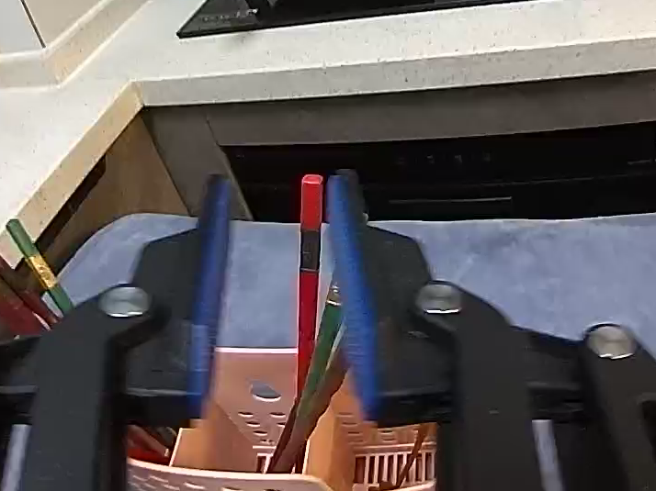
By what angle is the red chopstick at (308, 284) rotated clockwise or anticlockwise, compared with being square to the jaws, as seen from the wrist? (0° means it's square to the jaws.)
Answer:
0°
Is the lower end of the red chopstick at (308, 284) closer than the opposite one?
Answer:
no
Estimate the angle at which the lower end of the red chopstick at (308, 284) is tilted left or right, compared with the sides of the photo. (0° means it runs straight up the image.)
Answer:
left by 3°
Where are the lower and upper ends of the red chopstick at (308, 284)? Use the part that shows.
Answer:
(303, 392) and (312, 174)
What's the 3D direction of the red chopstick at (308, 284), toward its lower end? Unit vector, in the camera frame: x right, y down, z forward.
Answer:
x=-0.04, y=0.86, z=0.51
